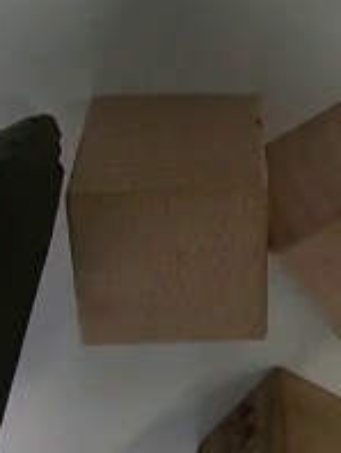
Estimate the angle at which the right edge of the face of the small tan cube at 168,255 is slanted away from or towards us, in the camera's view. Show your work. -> Normal (right, down, forward): [-0.05, 0.60, -0.80]
Result: Towards us by 4°
